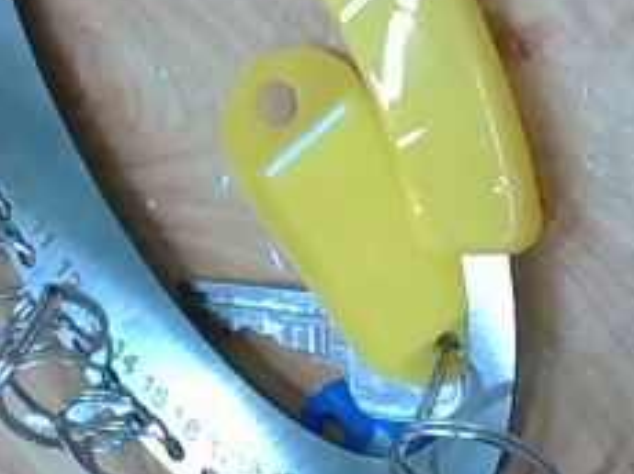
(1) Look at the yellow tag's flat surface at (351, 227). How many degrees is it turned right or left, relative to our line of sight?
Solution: 32 degrees left
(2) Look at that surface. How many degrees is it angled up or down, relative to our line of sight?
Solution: 2 degrees down
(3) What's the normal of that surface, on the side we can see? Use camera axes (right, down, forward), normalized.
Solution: x=-0.55, y=0.04, z=-0.84
